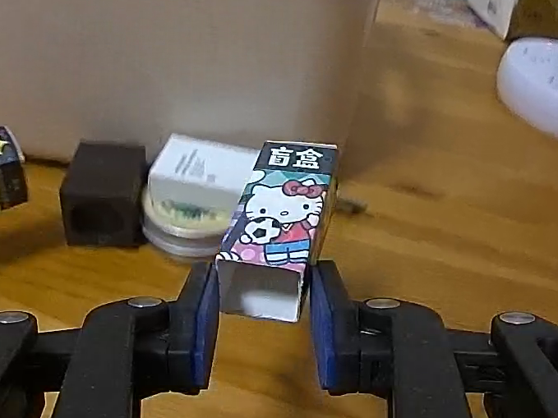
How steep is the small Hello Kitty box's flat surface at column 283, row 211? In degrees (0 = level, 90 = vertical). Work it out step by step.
Normal (right, down, forward): [-0.04, -0.74, -0.67]
Up: [0.10, -0.77, -0.63]
Result: 8°
